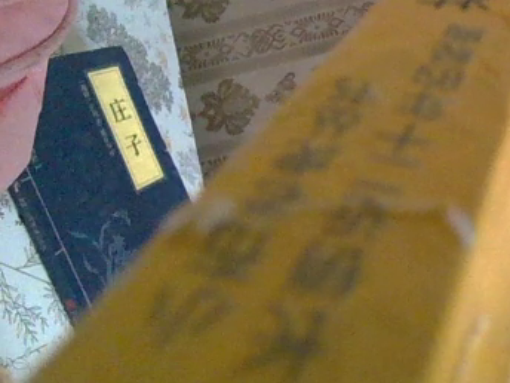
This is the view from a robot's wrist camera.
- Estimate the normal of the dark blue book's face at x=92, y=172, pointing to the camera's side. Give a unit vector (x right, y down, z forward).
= x=0.83, y=-0.17, z=-0.54
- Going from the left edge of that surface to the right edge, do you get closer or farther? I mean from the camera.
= Farther
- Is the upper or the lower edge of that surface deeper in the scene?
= Upper
